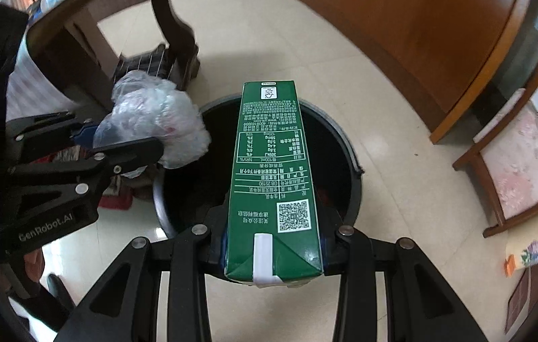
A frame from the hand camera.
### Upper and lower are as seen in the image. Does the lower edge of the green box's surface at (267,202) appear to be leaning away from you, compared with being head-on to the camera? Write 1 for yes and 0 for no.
0

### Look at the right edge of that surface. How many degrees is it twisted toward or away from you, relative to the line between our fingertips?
Toward me by 2°

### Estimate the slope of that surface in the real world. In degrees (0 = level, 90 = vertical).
10°

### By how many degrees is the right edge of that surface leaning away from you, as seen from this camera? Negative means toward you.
-3

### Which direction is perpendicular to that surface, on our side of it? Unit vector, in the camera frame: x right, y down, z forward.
(-0.04, -0.55, -0.84)

